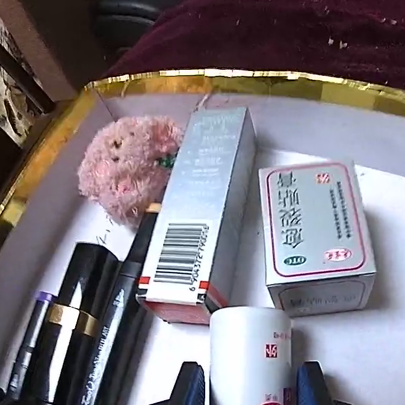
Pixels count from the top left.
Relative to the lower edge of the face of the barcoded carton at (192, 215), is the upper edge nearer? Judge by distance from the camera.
Nope
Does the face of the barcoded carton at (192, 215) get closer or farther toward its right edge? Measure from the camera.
Closer
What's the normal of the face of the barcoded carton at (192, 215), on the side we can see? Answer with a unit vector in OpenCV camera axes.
[-0.33, -0.55, -0.77]
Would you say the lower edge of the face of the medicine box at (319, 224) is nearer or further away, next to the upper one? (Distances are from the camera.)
Nearer
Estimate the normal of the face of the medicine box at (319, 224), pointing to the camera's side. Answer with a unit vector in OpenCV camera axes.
[-0.30, -0.54, -0.79]
